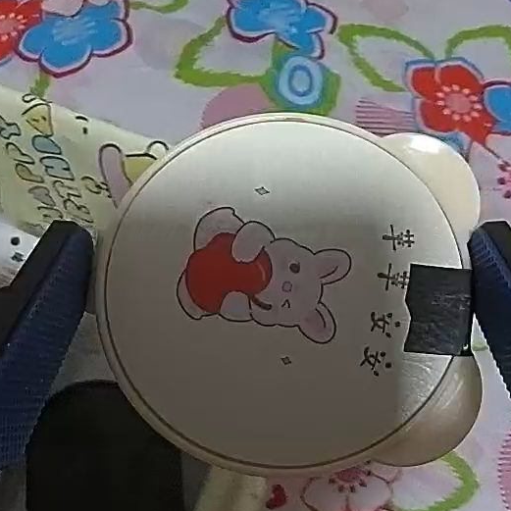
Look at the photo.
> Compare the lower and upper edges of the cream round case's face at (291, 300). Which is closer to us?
the lower edge
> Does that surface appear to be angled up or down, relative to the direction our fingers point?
up
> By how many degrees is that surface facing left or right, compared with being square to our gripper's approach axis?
2 degrees left
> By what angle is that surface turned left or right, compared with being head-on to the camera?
0 degrees
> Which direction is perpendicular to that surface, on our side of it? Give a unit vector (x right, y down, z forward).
[-0.05, -0.22, -0.97]
